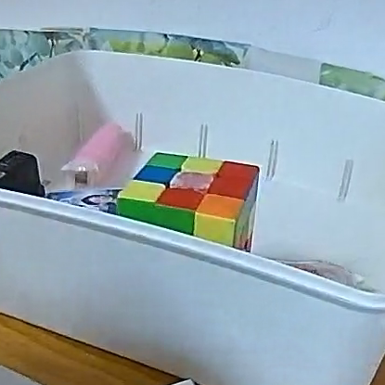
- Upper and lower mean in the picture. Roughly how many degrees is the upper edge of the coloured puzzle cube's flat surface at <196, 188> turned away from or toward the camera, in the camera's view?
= Away by 61 deg
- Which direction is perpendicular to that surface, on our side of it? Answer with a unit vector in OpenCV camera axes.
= (0.04, -0.87, -0.49)
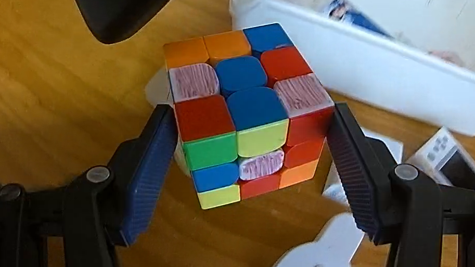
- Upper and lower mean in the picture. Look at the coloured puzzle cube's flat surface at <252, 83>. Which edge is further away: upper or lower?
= Upper
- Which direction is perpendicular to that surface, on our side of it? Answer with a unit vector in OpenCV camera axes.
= (-0.04, -0.51, -0.86)
